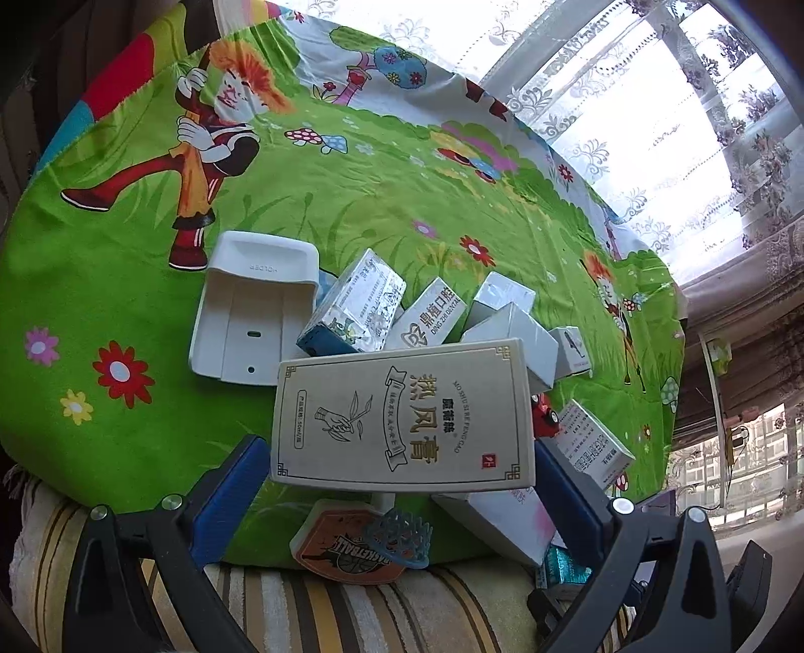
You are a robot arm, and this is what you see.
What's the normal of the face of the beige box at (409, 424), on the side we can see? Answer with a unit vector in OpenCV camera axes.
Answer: x=-0.26, y=-0.41, z=-0.87
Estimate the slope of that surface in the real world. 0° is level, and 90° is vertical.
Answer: 43°
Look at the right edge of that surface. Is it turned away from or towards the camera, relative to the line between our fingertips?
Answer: towards the camera
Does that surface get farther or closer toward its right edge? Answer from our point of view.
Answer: closer
